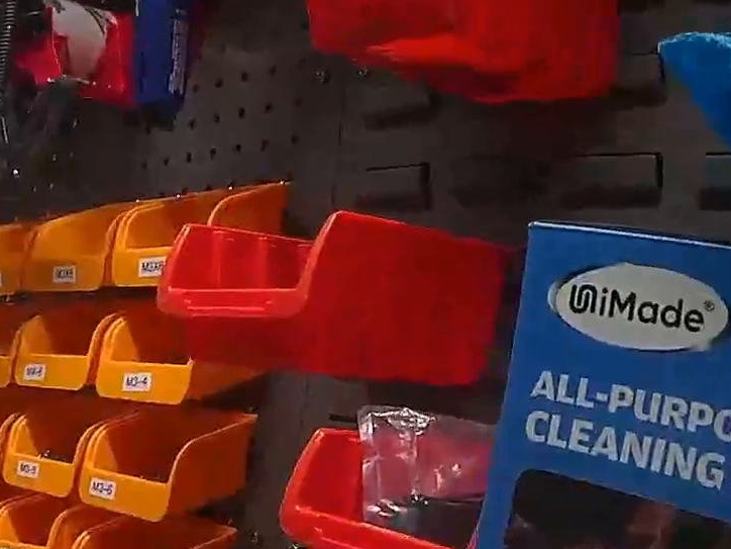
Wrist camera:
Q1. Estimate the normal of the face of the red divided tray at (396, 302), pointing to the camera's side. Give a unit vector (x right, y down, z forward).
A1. [0.76, 0.17, -0.62]

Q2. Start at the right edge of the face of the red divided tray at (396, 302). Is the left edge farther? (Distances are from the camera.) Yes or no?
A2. no

